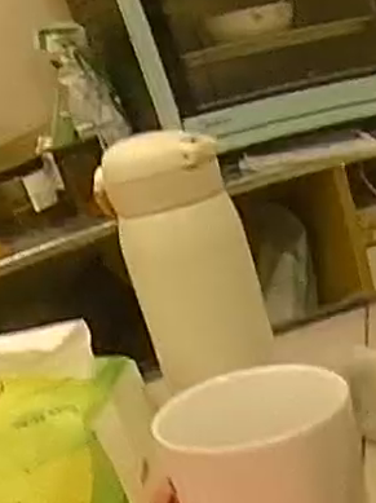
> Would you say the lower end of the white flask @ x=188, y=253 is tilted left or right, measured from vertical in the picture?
right
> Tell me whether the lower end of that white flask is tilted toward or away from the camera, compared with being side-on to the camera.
away
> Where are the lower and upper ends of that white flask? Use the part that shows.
x=229, y=377 and x=145, y=132
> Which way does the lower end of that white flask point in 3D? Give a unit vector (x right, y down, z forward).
[0.30, 0.94, 0.16]
